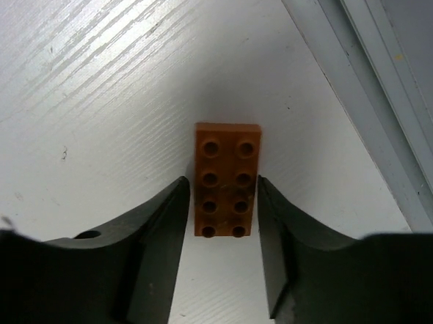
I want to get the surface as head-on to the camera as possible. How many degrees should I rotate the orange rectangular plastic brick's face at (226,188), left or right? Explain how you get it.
Normal (right, down, forward): [0.01, 0.45, -0.89]
Result: Turn it left by 3 degrees
